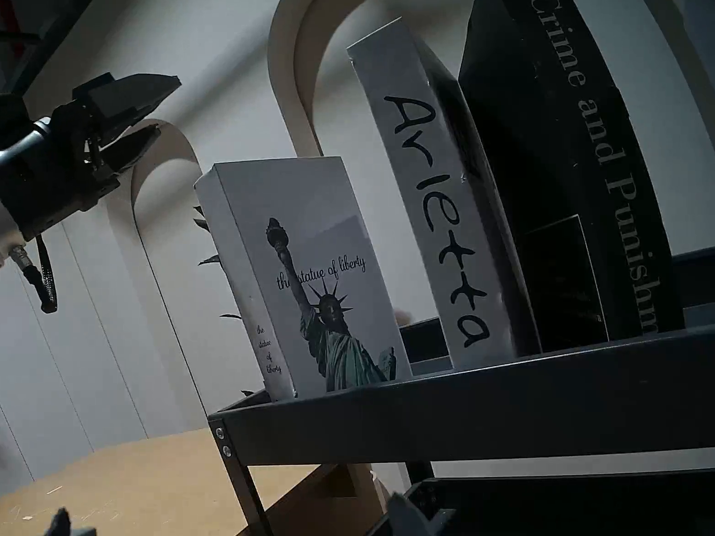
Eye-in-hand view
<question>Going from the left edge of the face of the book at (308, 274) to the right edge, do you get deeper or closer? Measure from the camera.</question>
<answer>deeper</answer>
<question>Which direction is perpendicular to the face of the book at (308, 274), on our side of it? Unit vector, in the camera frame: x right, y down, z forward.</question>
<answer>x=0.73, y=-0.28, z=-0.63</answer>
